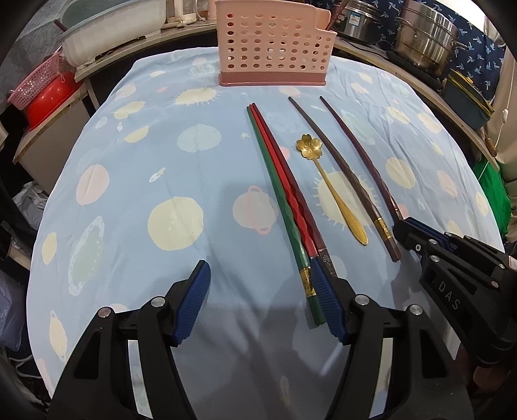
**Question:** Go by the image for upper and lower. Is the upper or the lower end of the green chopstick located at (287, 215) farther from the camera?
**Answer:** the upper end

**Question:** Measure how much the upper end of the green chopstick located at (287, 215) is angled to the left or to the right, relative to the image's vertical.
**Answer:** to the left by 18 degrees

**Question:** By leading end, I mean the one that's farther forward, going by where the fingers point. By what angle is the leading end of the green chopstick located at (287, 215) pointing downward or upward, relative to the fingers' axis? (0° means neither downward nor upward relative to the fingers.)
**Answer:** upward by 43 degrees

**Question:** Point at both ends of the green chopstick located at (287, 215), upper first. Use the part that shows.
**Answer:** (248, 106) and (320, 325)

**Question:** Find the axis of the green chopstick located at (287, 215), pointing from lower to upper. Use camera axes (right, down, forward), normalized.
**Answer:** x=-0.21, y=-0.83, z=0.51

